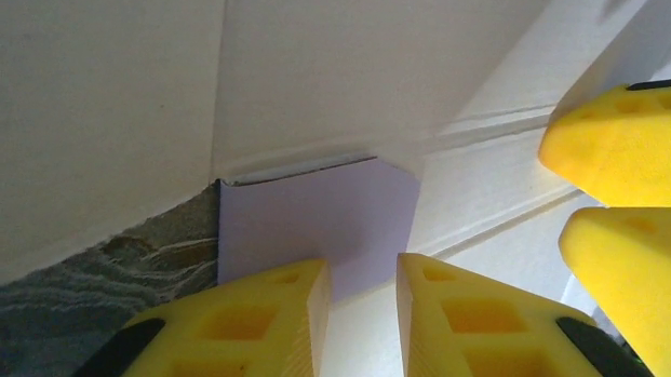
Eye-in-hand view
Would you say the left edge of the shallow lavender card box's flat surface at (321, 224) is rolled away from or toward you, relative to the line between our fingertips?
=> Toward.
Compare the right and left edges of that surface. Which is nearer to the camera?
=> Left.
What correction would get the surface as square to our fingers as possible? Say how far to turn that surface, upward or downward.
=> Turn it 2° up.
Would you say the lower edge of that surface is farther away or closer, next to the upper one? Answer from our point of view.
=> Farther away.
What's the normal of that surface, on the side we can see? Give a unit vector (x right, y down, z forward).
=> x=0.57, y=0.48, z=-0.67
